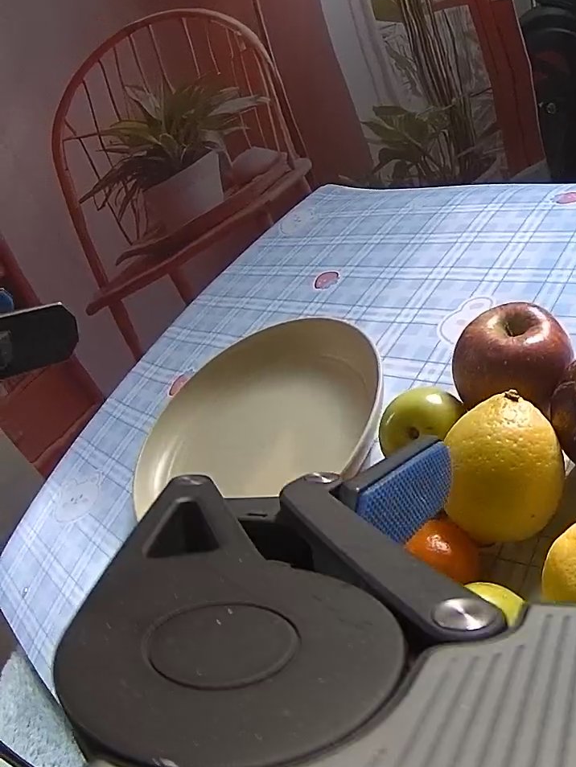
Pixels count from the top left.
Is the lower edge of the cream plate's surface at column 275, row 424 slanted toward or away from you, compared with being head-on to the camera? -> Toward me.
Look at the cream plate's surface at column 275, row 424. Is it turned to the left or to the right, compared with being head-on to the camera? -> To the left.
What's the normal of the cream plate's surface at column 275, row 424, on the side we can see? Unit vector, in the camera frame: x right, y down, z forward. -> [-0.50, -0.68, -0.53]
